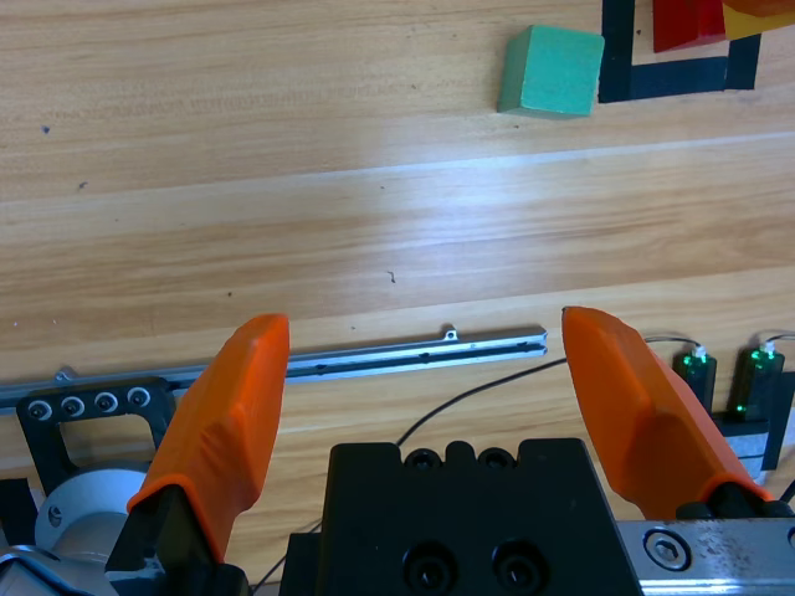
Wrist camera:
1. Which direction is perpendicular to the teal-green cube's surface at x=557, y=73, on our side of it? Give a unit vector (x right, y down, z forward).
x=0.09, y=0.26, z=-0.96
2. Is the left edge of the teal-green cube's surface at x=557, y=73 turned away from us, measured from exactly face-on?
No.
